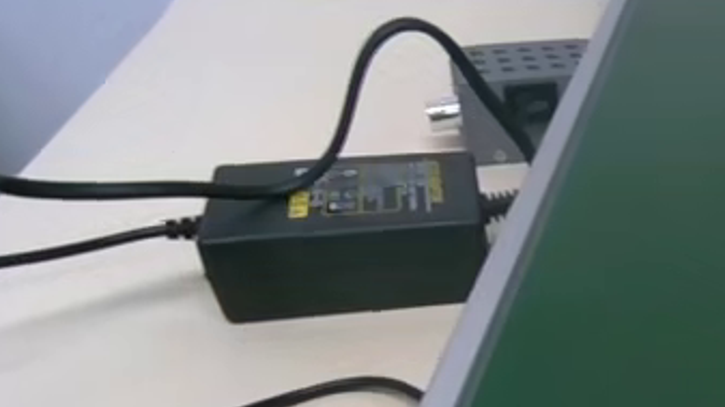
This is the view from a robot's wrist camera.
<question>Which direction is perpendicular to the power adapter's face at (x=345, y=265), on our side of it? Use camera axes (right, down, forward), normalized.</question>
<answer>(-0.05, 0.44, -0.90)</answer>
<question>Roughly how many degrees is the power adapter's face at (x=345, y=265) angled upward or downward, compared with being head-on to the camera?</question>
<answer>down by 30 degrees</answer>
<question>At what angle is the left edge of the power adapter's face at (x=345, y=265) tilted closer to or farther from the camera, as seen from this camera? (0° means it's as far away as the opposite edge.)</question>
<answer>farther by 4 degrees</answer>
